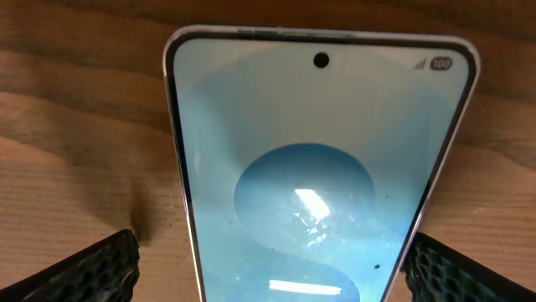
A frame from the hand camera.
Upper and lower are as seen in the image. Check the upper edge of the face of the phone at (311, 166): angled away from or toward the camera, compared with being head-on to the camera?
toward the camera
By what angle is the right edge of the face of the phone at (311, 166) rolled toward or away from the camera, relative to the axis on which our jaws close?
toward the camera by 1°
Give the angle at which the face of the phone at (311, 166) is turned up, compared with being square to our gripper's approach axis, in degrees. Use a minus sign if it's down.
-2
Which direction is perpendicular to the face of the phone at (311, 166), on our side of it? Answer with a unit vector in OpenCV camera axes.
(-0.03, 0.47, -0.88)
